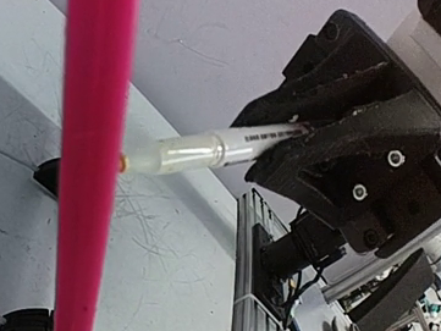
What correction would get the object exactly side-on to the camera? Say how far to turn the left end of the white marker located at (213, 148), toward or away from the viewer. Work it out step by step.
Ends: left (119, 168); right (307, 129)
Axis, right to left (right, down, forward): [-0.75, 0.18, -0.64]
Result: Turn it away from the viewer by 42 deg.
